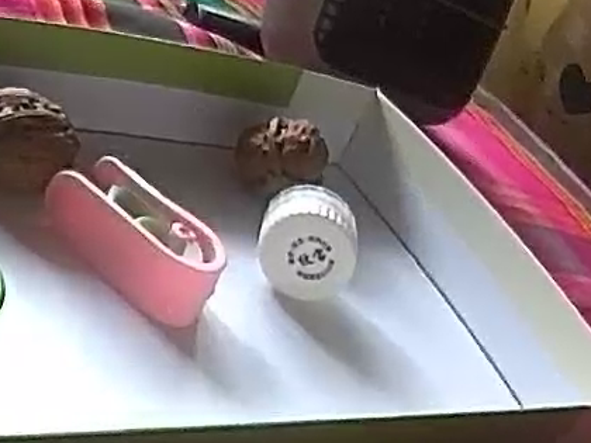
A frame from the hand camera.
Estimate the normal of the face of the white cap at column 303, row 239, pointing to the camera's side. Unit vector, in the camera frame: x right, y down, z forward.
[-0.03, 0.39, -0.92]
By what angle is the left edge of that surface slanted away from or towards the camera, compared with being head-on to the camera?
Away from the camera by 1 degree
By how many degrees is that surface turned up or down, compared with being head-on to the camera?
Down by 24 degrees
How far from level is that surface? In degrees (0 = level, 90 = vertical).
86 degrees
